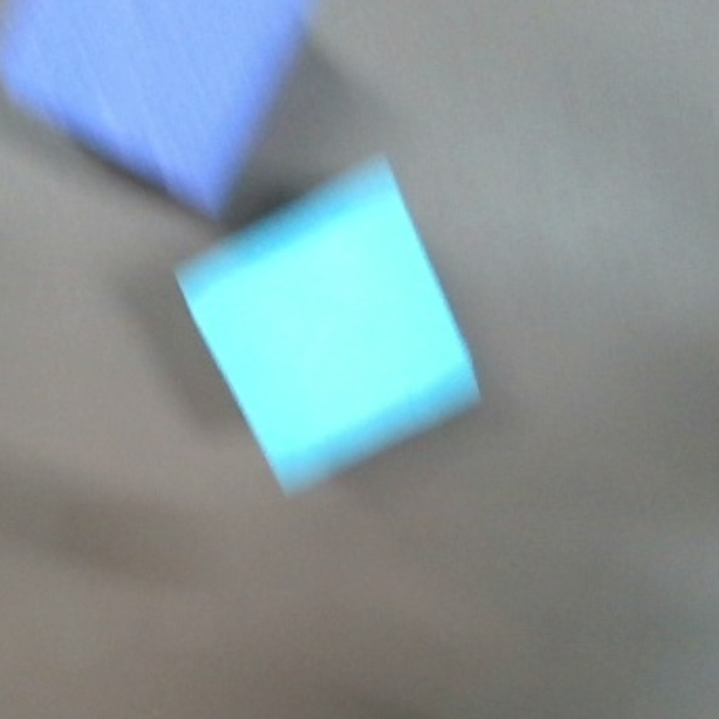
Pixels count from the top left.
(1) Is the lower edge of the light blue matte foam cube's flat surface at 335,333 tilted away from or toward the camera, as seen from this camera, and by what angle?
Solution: away by 6°
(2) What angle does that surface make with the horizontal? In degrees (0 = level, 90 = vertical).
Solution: 1°
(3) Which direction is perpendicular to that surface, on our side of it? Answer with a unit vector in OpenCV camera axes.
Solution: [0.16, 0.14, -0.98]
